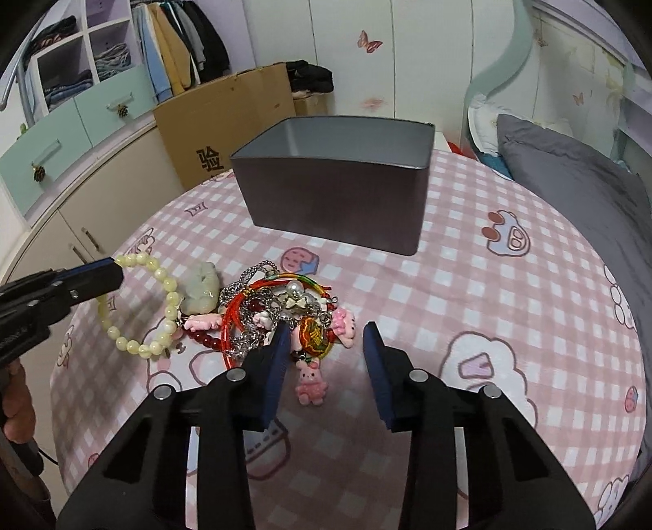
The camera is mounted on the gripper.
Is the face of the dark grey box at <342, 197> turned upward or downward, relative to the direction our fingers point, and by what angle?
Down by 37 degrees.
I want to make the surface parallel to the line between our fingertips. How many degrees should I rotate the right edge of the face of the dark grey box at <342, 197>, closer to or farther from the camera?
Turn it farther from the camera by 22 degrees.
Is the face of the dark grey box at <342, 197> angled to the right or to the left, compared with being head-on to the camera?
Left.
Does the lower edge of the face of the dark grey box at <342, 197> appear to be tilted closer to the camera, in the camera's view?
No.
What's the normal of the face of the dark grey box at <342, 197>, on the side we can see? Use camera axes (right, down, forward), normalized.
x=-0.38, y=0.73, z=-0.57
